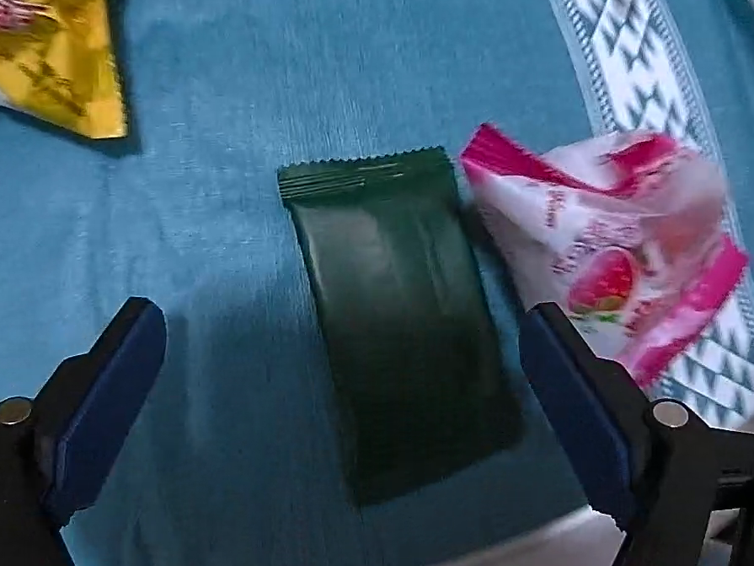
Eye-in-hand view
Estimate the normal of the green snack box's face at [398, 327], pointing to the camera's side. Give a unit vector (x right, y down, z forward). (0.22, -0.07, -0.97)
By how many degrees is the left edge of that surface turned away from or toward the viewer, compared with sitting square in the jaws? toward by 8 degrees
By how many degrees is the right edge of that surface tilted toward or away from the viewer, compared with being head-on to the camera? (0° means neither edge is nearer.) away by 15 degrees
